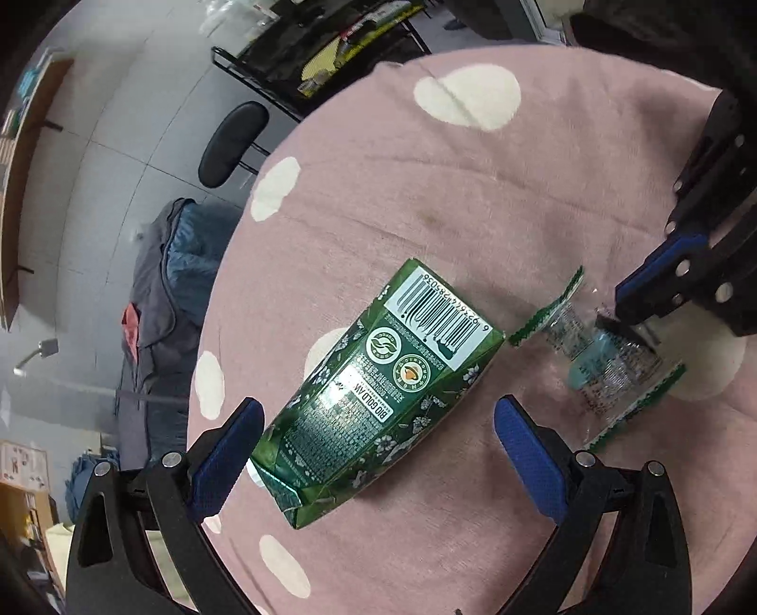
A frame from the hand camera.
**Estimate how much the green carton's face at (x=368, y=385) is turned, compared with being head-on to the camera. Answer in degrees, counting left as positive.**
24

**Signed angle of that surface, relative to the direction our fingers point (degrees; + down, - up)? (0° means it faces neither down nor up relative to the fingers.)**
-24

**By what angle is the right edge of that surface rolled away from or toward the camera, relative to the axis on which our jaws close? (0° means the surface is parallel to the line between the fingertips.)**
22° toward the camera

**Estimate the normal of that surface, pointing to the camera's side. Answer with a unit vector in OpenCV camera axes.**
(-0.37, -0.18, -0.91)

